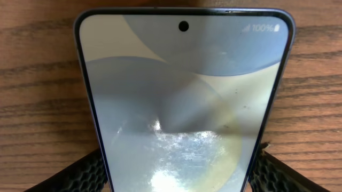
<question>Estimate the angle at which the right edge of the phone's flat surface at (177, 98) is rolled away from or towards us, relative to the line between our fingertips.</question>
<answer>0°.</answer>
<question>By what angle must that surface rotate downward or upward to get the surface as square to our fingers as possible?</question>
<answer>Turn it upward by 2°.</answer>
